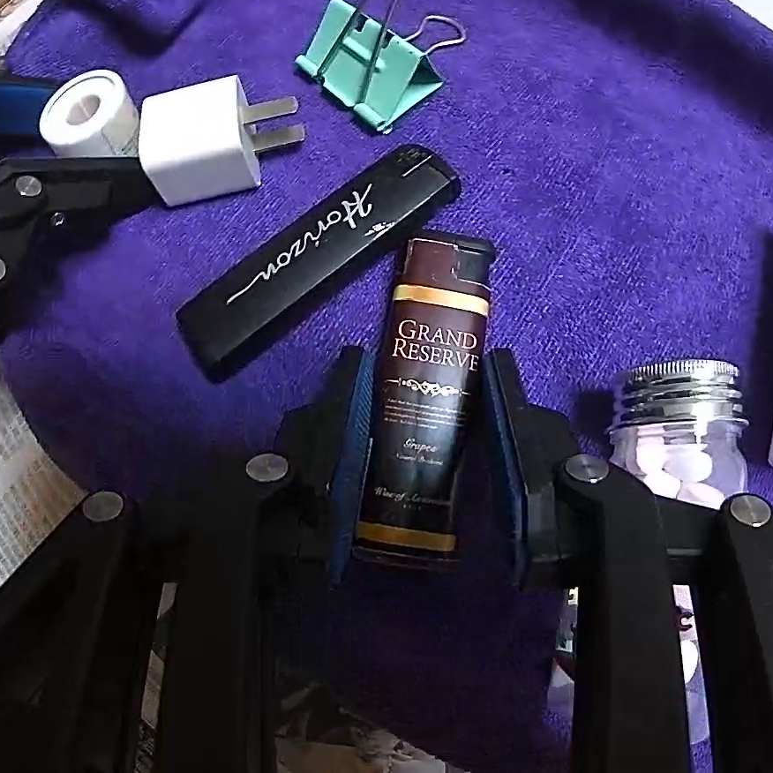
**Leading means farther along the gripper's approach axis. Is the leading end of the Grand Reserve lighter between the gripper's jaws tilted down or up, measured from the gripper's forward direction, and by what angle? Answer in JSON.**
{"direction": "up", "degrees": 46}

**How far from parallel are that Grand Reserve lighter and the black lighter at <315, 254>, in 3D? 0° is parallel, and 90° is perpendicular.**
40°

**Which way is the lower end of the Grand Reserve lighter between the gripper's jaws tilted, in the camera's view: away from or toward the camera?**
Toward

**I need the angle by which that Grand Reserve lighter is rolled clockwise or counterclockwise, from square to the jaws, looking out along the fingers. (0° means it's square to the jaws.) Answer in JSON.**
{"direction": "clockwise", "degrees": 11}

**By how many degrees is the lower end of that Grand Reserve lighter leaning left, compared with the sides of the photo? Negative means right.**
8

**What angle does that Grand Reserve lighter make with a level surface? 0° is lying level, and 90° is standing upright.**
0°

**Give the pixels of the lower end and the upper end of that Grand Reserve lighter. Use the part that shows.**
<398, 565> and <447, 233>

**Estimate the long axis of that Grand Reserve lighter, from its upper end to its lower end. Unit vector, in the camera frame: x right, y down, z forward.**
[-0.16, 0.96, -0.21]

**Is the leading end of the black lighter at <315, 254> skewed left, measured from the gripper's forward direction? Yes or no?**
No

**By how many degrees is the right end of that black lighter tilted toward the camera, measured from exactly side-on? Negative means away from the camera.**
-7

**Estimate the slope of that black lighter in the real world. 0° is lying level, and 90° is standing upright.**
3°

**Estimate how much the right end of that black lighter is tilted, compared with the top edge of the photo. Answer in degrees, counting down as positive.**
-38

